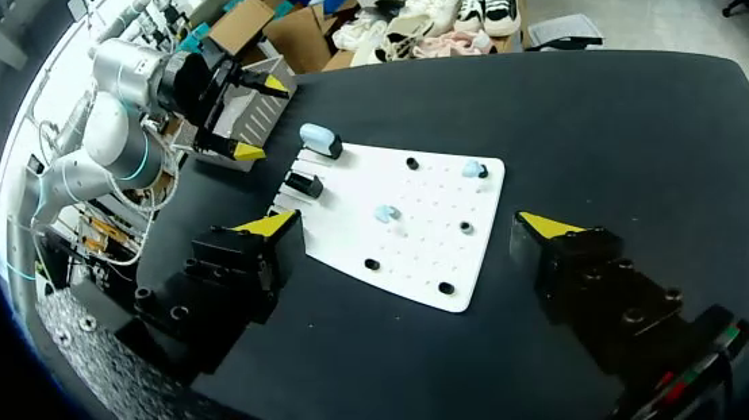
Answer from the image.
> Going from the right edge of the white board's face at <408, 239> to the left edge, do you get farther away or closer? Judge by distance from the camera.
farther away
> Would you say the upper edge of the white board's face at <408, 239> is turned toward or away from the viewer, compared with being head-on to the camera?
away from the viewer
